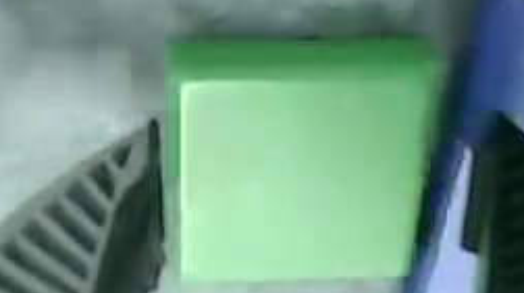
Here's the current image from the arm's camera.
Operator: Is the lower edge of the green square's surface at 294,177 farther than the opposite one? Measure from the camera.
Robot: yep
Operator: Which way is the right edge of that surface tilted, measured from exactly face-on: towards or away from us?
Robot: away
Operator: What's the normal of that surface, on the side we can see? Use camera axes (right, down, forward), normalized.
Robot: x=0.11, y=0.54, z=-0.83
